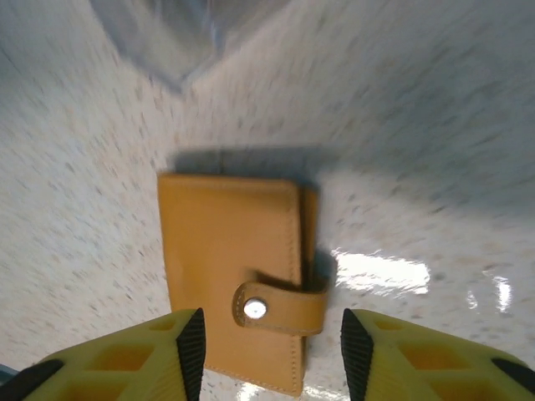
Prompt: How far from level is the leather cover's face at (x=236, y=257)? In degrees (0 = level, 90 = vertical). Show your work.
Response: Normal (right, down, forward): (-0.42, 0.24, -0.87)
Up: (-0.37, 0.27, -0.89)
Result: 4°

